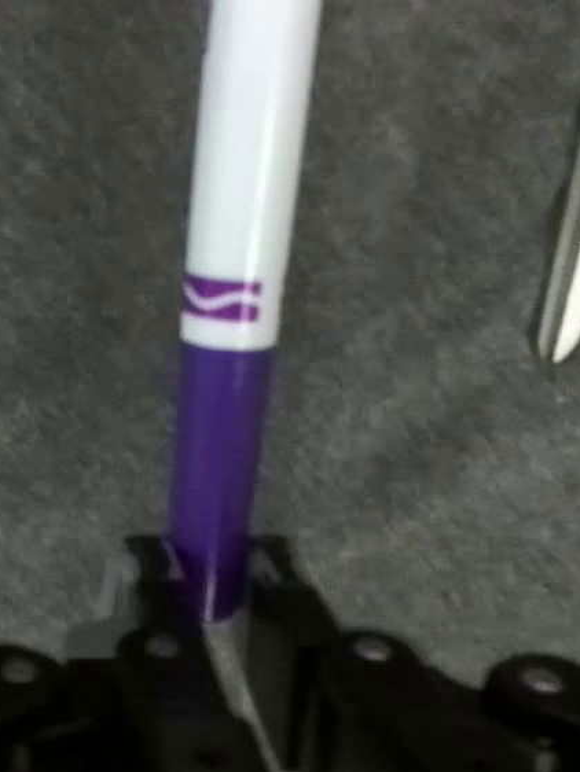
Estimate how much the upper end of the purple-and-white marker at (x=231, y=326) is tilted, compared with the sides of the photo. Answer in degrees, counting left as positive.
-5

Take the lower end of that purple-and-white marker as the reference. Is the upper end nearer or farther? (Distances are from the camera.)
Nearer.

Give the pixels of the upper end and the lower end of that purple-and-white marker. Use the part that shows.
(x=257, y=0) and (x=207, y=618)

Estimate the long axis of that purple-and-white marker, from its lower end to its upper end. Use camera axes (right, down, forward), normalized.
(0.09, -0.94, -0.34)

